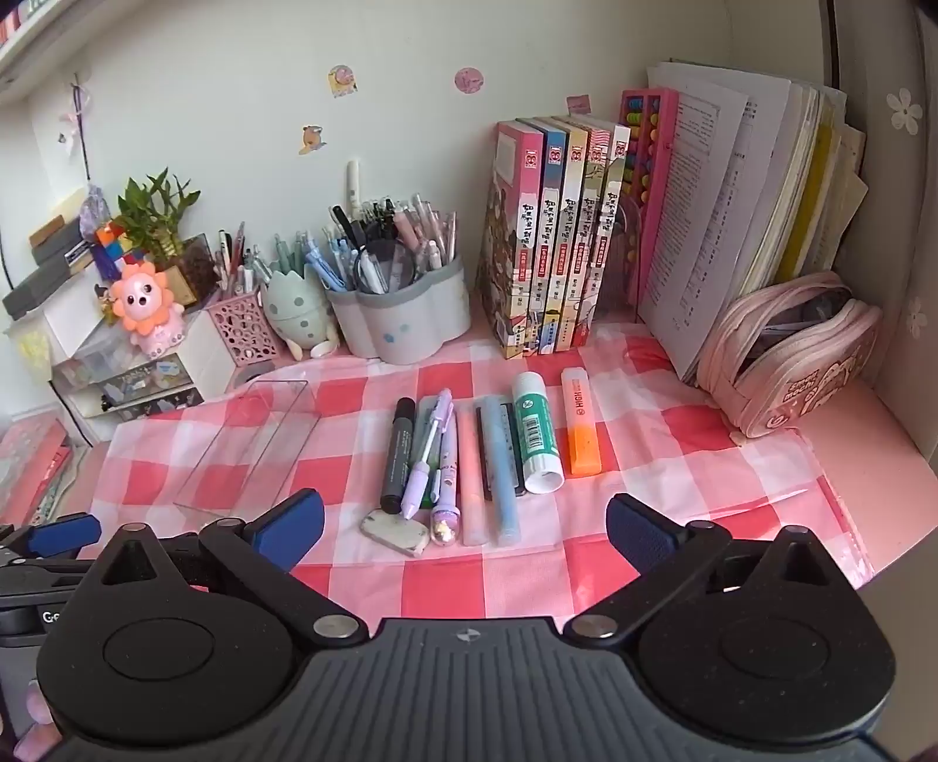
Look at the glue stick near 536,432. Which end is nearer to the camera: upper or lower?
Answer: Lower
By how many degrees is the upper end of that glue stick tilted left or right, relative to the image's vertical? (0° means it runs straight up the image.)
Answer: 8 degrees left
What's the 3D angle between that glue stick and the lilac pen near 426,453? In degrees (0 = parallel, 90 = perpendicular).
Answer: 11 degrees
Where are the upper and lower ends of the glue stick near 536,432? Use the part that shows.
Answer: 527,371 and 543,494
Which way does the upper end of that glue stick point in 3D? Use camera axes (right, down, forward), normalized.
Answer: x=0.00, y=-0.66, z=0.75
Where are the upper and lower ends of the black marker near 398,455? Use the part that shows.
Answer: 407,397 and 390,513
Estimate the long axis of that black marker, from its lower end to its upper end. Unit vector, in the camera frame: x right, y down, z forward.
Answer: x=-0.02, y=-0.56, z=0.83
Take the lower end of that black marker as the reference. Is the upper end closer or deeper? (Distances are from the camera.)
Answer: Deeper
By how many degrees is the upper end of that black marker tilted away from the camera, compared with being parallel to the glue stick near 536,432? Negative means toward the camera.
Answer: 7
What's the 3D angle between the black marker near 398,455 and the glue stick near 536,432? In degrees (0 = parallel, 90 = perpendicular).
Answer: 7 degrees
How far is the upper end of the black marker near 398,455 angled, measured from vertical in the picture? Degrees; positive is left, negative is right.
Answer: -8
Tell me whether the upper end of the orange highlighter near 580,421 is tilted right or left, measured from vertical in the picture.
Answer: Left
